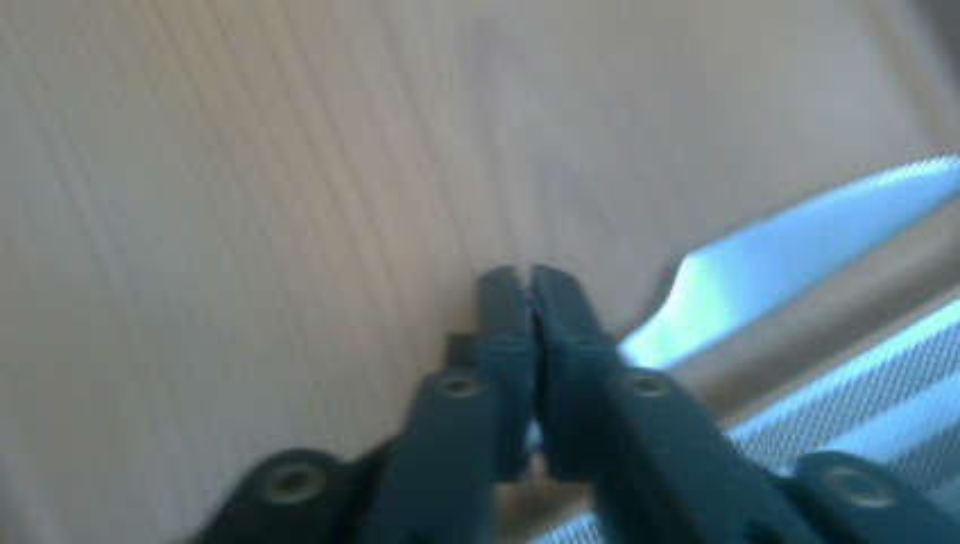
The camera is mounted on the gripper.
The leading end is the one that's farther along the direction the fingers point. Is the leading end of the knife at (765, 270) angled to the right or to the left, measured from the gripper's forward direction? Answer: right
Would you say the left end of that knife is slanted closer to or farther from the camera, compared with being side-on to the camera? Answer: closer
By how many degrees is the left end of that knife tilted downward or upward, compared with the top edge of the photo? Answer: down by 31 deg
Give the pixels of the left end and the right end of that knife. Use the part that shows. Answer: (623, 357) and (956, 155)
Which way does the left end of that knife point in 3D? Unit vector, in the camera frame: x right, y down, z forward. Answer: [-0.87, 0.48, -0.12]
